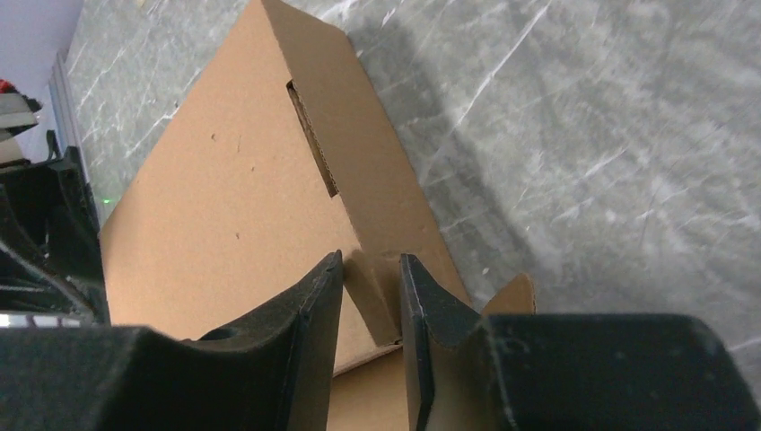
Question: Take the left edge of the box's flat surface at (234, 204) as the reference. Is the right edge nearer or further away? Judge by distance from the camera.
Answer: nearer

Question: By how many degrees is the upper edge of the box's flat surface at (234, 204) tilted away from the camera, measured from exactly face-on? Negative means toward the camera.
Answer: 3

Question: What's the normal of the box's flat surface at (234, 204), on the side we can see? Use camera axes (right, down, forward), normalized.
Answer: x=-0.61, y=-0.01, z=-0.79

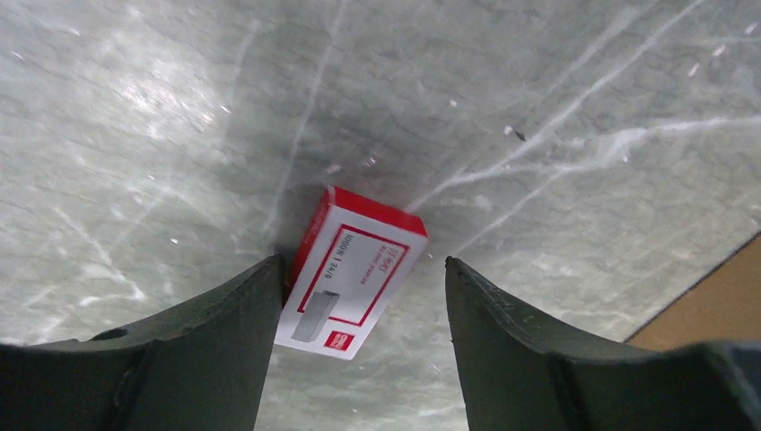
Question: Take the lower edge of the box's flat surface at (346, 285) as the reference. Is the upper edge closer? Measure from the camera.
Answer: yes

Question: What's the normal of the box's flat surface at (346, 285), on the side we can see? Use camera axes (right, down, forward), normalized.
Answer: x=0.13, y=0.50, z=-0.86

